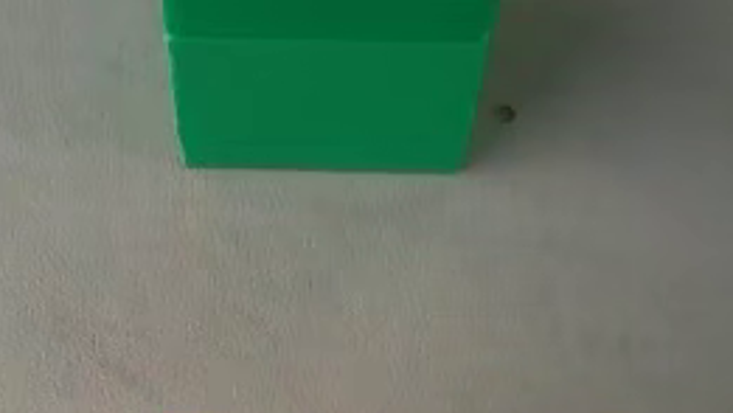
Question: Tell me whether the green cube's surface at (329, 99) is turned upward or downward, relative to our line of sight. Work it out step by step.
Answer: Normal (right, down, forward): x=-0.02, y=0.76, z=-0.65
Result: Downward

